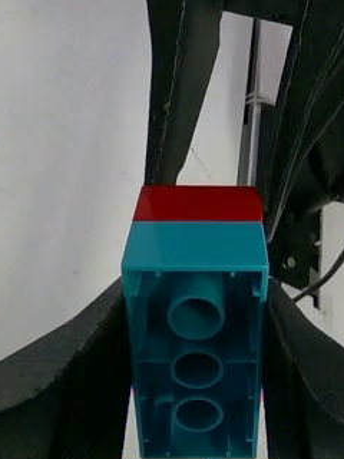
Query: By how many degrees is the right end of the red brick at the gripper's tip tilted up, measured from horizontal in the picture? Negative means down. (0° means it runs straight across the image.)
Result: 0
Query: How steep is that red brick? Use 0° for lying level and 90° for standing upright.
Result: 38°
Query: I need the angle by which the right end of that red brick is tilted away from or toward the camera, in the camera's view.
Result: toward by 1°
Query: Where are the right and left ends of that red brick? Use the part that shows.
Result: 263,204 and 134,203
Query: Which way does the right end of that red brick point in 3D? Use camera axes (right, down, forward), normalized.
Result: [1.00, 0.00, -0.07]
